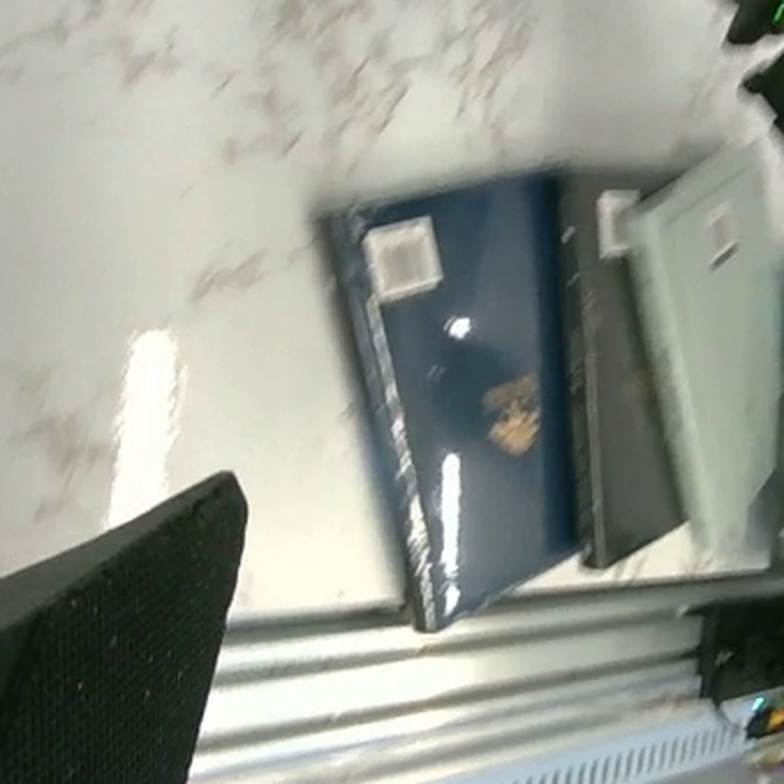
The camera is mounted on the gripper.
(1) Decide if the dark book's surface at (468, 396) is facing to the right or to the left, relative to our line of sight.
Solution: Right.
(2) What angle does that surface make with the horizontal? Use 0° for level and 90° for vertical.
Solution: 0 degrees.
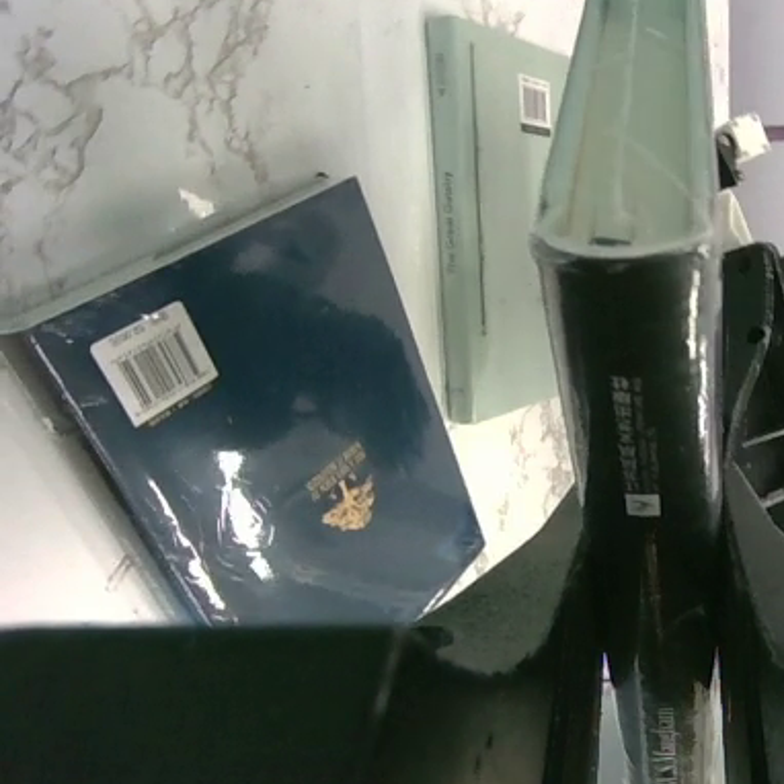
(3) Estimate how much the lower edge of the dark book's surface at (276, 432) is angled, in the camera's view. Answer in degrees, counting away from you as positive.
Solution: 7
